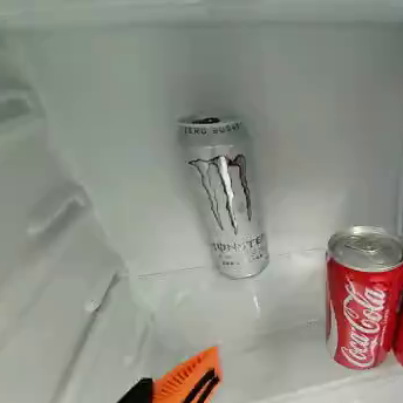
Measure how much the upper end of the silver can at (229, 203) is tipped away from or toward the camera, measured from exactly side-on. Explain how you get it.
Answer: Ends: upper (209, 115); lower (246, 277)
Axis, lower to upper (right, down, forward): x=-0.20, y=-0.91, z=-0.37
Result: 24° toward the camera
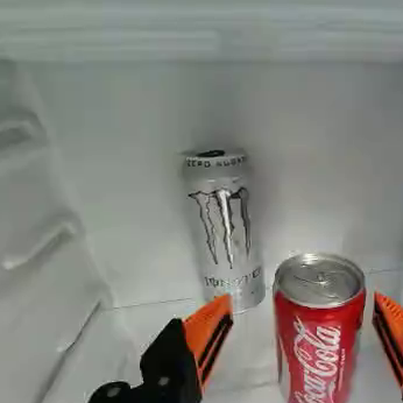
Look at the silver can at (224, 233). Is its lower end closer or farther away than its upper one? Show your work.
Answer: Ends: lower (237, 311); upper (211, 149)
Axis, upper to lower (right, down, forward): x=0.15, y=0.94, z=0.32
Result: farther away
